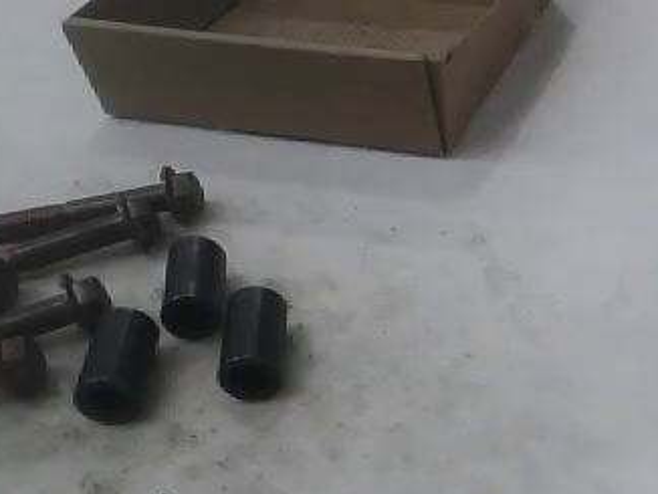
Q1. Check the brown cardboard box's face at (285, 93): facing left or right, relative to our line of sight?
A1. Left

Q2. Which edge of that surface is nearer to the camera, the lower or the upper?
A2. Upper

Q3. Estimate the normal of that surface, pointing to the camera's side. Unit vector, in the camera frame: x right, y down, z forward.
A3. (-0.41, 0.63, -0.66)

